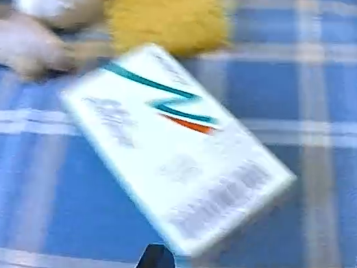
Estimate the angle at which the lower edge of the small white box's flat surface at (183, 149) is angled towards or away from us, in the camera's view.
32 deg towards.
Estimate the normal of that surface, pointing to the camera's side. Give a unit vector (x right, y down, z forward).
x=-0.08, y=-0.55, z=-0.83
